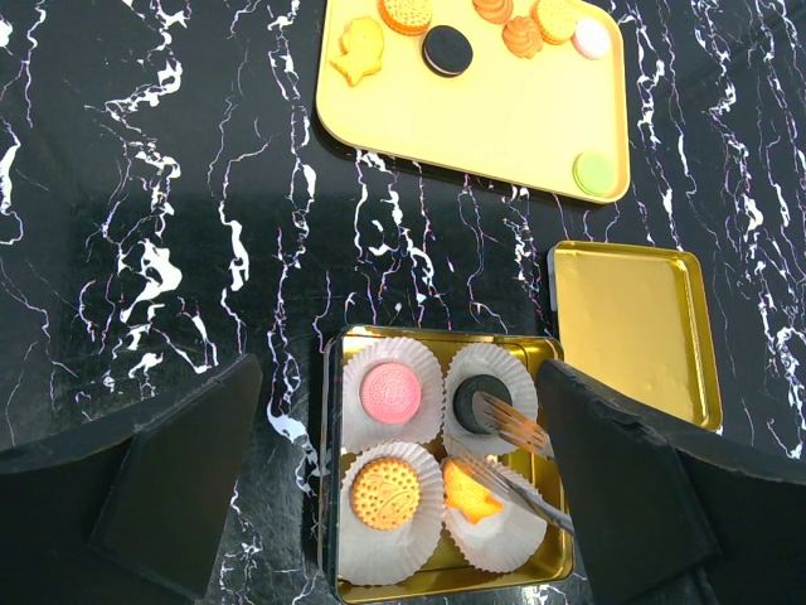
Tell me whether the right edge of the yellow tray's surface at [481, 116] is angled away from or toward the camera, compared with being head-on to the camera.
Away
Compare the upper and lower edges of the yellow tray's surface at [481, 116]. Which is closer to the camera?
Lower
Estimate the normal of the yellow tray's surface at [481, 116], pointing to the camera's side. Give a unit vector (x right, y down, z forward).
(0.32, -0.19, -0.93)
